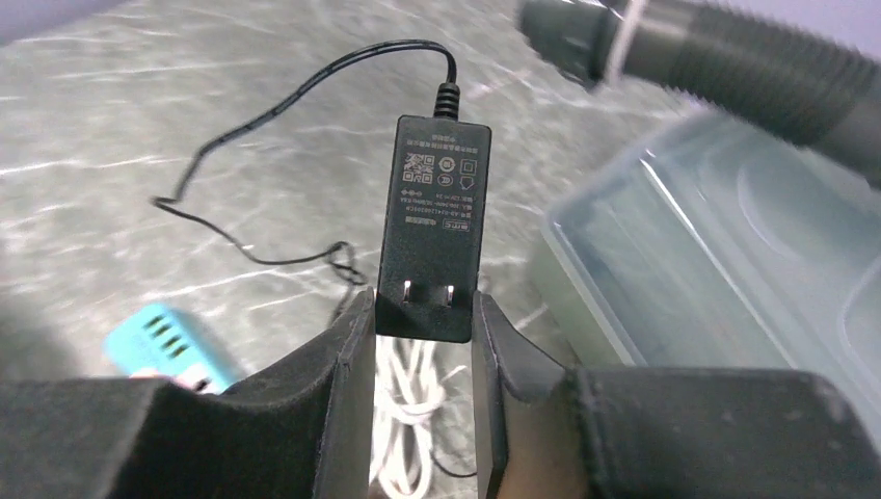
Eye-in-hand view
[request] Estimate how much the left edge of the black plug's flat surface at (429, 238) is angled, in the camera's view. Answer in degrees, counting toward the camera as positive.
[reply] 0
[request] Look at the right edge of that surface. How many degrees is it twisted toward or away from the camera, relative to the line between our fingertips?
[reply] away by 3°
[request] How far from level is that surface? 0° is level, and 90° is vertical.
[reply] 14°
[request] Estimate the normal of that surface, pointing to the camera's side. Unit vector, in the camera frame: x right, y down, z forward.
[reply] x=0.02, y=-0.10, z=-0.99
